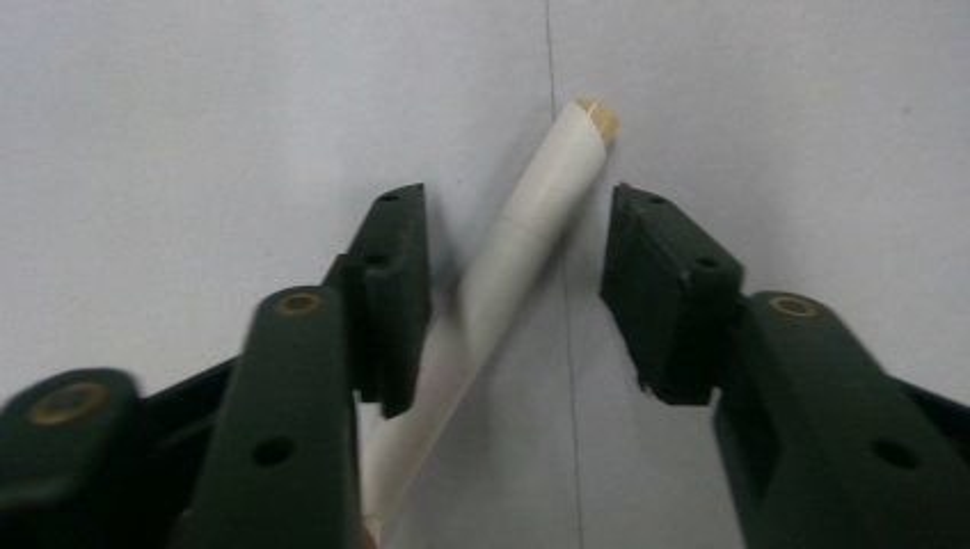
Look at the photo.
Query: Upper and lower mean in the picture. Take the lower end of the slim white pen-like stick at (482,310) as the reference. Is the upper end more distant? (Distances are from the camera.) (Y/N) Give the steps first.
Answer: Ends: upper (601,105); lower (357,527)
Axis, lower to upper (right, down, forward): x=0.49, y=-0.86, z=-0.09
Result: N
